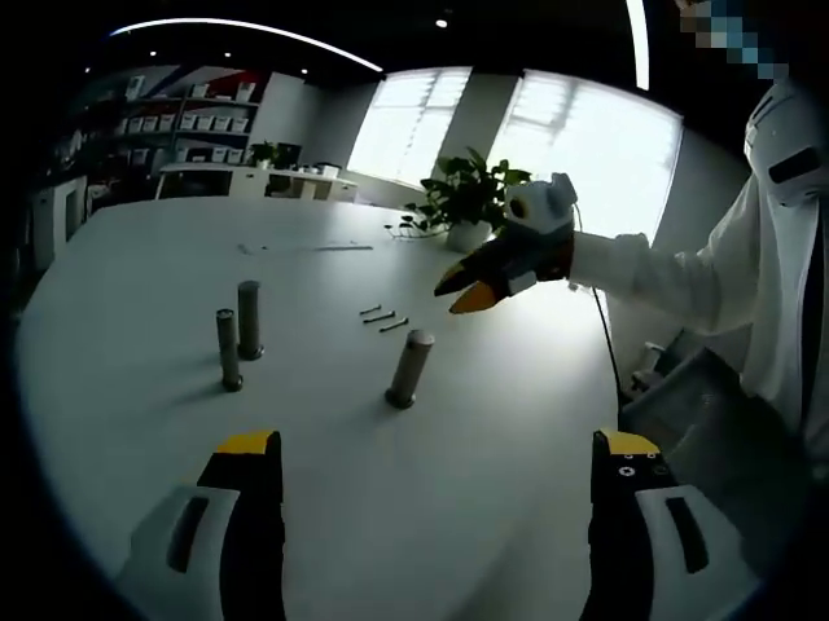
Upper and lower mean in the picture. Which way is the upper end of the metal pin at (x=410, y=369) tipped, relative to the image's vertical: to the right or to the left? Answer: right
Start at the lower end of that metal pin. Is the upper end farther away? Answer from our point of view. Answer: no
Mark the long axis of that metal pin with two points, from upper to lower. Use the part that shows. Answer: (x=424, y=331) and (x=396, y=407)
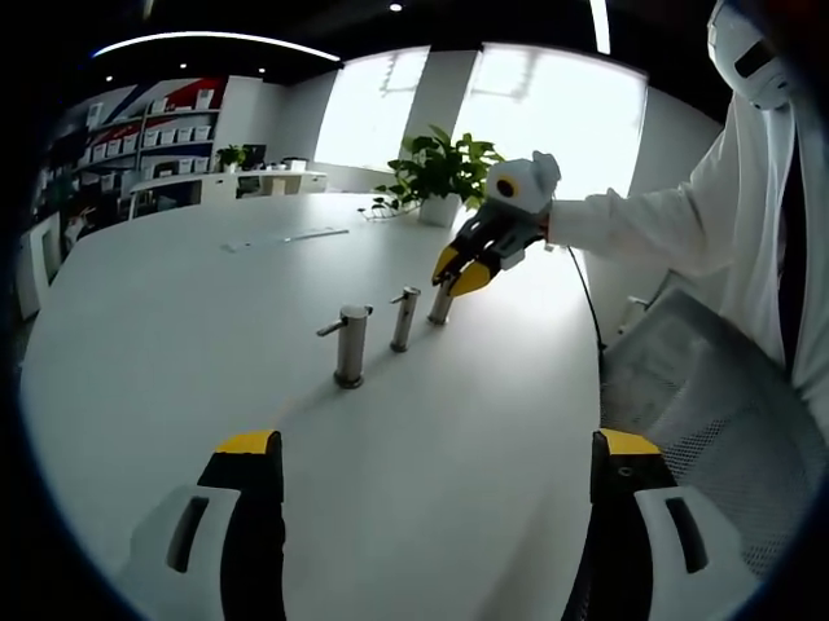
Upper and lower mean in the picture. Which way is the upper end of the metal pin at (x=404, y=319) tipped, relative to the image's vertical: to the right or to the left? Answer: right
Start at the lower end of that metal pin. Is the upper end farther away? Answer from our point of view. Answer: no
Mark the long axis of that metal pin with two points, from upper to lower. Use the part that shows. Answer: (x=411, y=287) and (x=397, y=352)
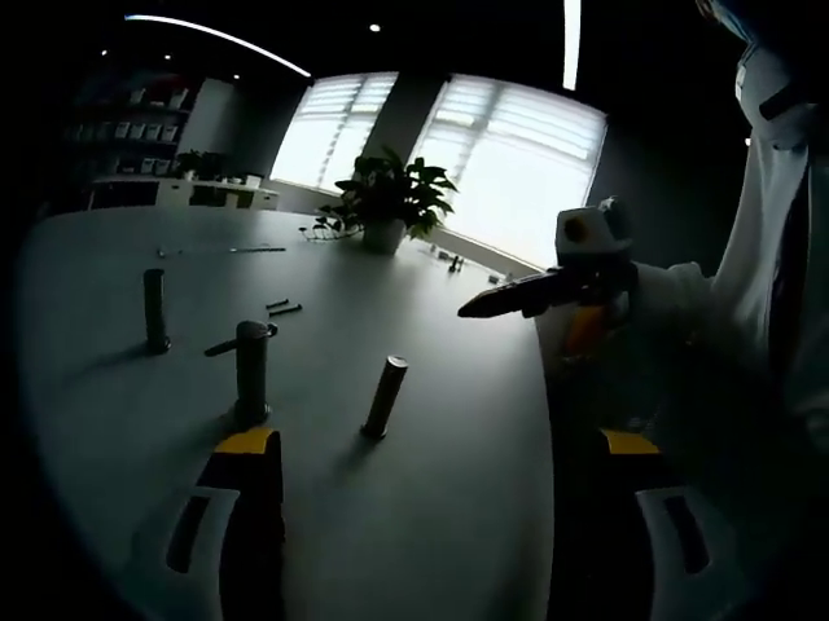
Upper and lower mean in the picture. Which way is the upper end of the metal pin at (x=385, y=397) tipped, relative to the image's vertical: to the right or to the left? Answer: right
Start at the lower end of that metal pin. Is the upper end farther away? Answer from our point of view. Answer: no
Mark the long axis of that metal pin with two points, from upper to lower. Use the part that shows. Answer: (x=399, y=356) and (x=371, y=439)
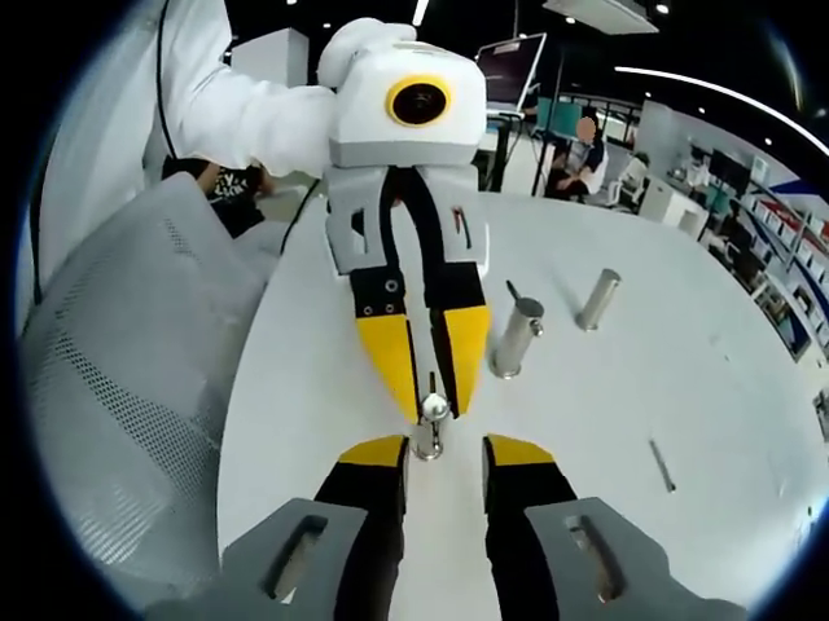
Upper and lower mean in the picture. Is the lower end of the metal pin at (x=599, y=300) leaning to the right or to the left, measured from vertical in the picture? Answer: left
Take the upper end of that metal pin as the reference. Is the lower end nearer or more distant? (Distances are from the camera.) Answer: more distant
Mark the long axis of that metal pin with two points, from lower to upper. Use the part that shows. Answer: (x=583, y=329) and (x=614, y=271)
